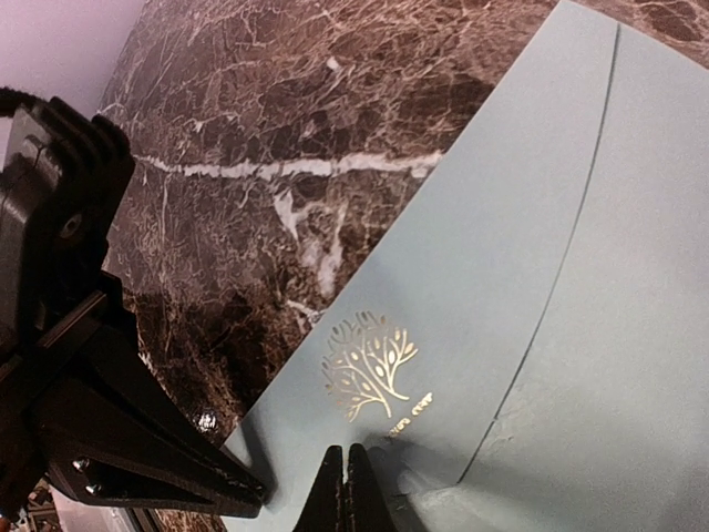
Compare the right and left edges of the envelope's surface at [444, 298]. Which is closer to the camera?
Right.
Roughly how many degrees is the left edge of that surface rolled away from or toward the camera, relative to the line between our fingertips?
Away by 39 degrees.
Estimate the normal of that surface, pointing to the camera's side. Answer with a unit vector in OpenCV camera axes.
(-0.61, -0.13, -0.78)
